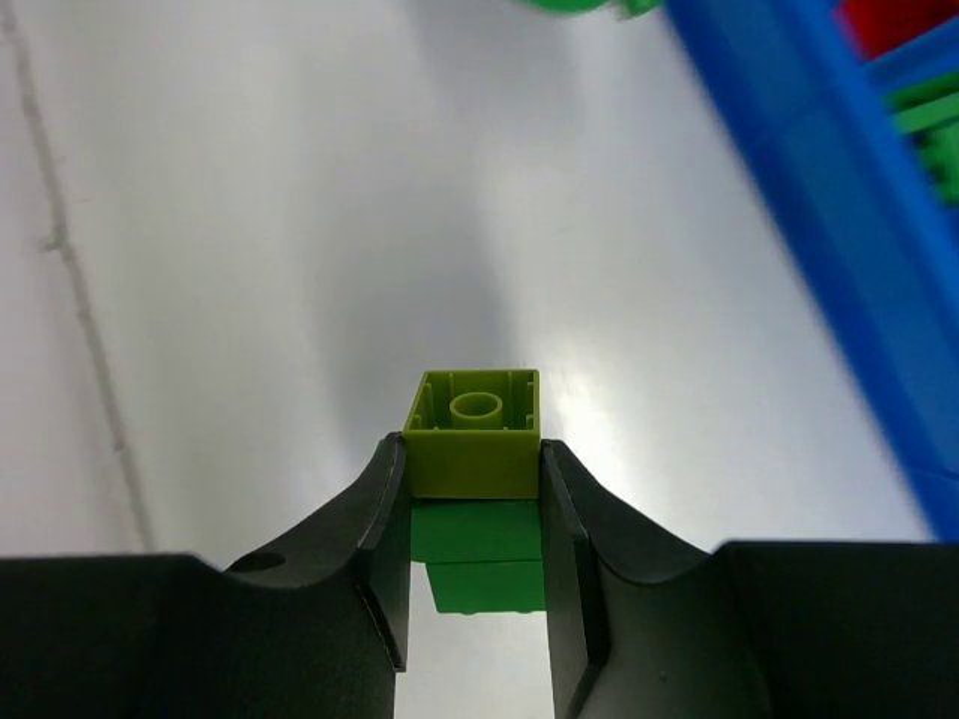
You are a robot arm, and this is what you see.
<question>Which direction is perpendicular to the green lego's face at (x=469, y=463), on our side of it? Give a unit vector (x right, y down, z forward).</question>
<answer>[-0.05, 0.25, -0.97]</answer>
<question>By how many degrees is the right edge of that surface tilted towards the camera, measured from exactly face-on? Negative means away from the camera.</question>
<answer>4</answer>
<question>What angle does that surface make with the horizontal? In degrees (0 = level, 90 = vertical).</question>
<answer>15°</answer>
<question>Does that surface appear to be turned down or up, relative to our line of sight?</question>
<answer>Down</answer>
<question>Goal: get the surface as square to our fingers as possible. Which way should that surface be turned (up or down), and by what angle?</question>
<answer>Turn it down by 34°</answer>
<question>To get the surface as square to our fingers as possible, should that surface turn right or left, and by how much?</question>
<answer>Turn it right by 3°</answer>
